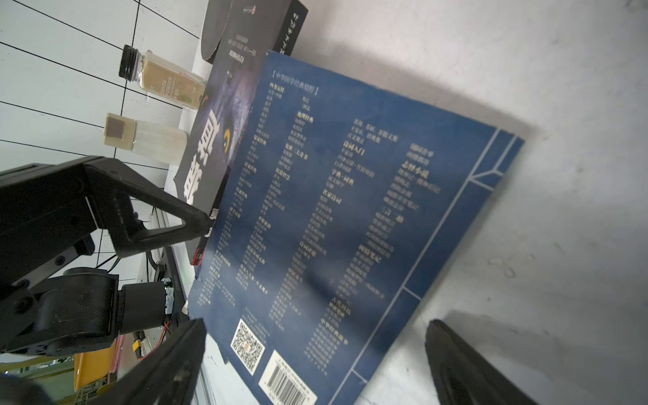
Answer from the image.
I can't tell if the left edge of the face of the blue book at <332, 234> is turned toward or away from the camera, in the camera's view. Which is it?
Away.
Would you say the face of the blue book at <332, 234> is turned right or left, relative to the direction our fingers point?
Left.
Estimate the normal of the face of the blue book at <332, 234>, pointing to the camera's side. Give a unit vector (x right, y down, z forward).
[-0.51, -0.01, -0.86]
